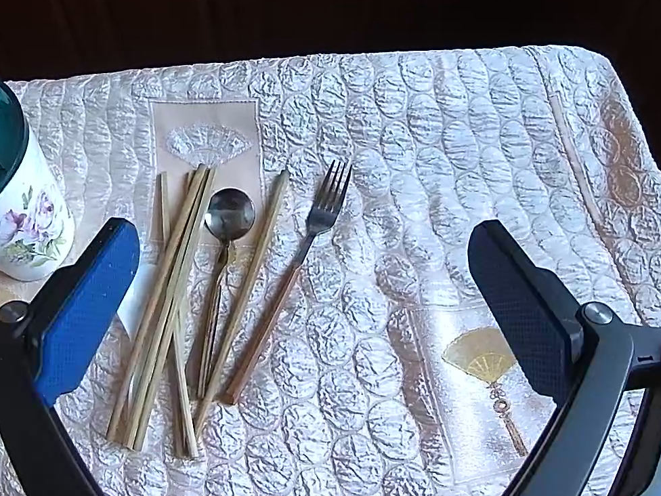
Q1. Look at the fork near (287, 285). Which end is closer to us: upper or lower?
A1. lower

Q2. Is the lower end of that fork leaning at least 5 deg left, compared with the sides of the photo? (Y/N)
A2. Y

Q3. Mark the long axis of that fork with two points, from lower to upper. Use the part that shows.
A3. (224, 403) and (346, 162)

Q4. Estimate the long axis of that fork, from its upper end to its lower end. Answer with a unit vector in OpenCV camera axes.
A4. [-0.36, 0.82, -0.44]

